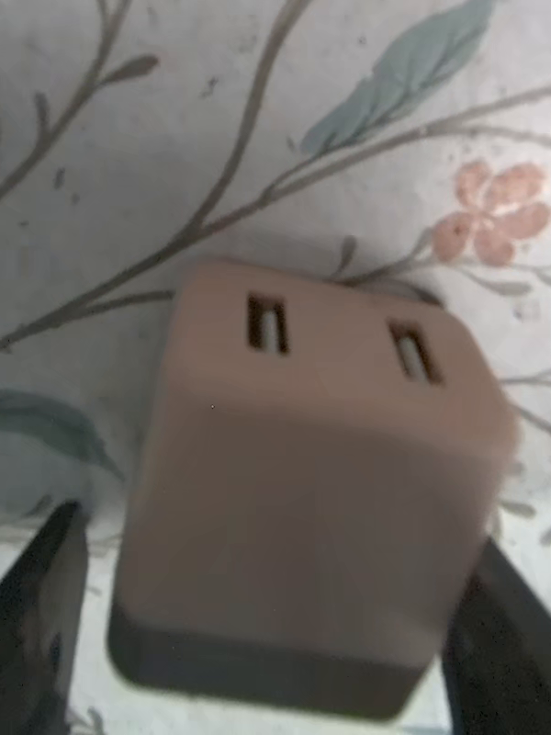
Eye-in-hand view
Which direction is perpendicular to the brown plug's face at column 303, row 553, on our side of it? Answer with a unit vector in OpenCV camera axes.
[0.04, 0.56, -0.83]
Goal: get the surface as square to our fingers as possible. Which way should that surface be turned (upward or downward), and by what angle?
turn it downward by 8 degrees
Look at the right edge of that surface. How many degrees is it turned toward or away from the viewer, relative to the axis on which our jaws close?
0 degrees
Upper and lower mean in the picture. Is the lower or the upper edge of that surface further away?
the lower edge
